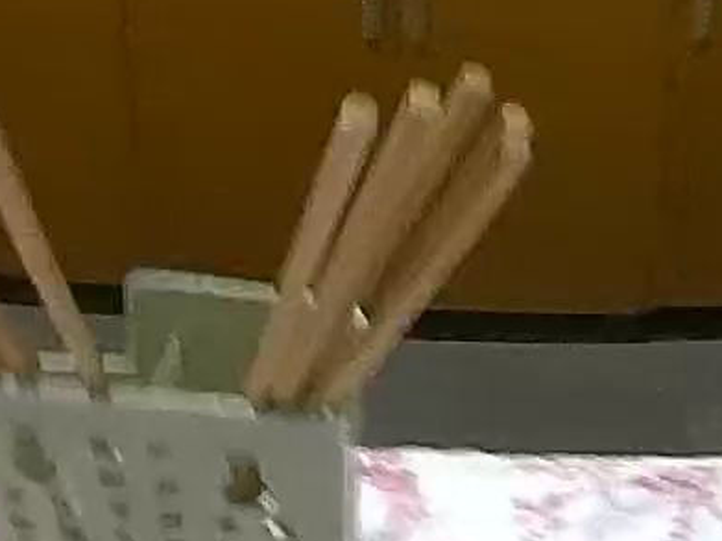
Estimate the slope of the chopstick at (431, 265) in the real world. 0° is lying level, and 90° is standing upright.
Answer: 60 degrees
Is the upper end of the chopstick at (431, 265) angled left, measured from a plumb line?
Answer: no
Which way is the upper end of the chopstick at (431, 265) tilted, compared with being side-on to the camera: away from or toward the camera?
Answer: toward the camera
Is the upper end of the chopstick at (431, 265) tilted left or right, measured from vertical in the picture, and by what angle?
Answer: 35 degrees right
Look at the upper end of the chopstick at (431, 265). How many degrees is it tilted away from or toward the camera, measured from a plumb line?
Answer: 21 degrees toward the camera
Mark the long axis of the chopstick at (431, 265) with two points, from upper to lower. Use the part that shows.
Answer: (532, 115) and (326, 412)
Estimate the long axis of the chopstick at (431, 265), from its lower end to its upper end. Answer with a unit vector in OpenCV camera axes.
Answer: x=0.36, y=-0.58, z=-0.73
